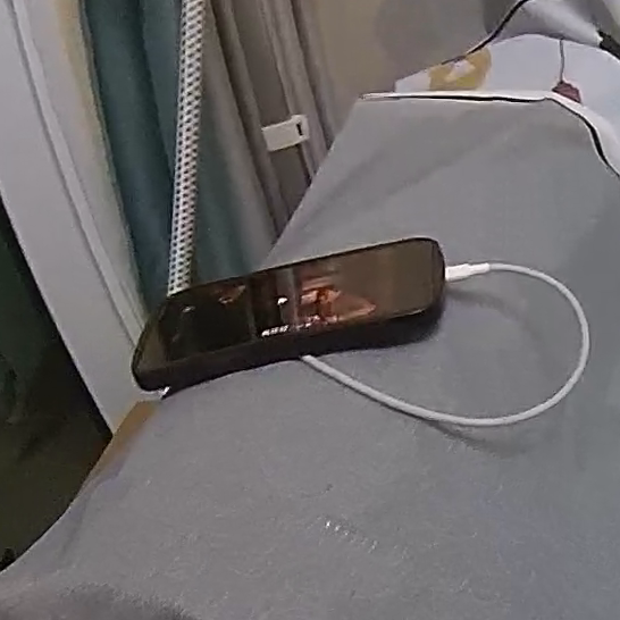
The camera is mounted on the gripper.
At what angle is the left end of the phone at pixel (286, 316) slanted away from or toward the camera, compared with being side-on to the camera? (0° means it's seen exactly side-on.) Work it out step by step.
Ends: left (128, 354); right (448, 284)
Axis, right to left (right, down, forward): (-0.96, 0.17, 0.21)
Result: Away by 14°.
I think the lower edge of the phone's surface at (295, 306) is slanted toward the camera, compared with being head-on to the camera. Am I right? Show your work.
Normal (right, down, forward): (-0.26, -0.82, -0.50)
Result: Yes.
